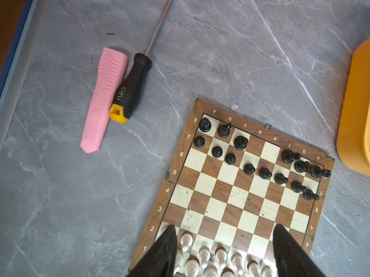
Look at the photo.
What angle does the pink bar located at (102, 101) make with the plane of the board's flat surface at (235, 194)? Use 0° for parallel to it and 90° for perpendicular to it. 4°
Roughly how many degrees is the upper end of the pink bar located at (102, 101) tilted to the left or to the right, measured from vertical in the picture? to the right by 15°
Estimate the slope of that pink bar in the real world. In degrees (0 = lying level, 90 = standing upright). 3°
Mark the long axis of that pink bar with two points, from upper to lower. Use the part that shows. (116, 50) and (88, 152)
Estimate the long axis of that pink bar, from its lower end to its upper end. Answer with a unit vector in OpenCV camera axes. [0.24, -0.97, 0.02]
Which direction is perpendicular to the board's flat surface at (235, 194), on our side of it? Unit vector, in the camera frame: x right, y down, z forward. [-0.12, -0.12, -0.99]
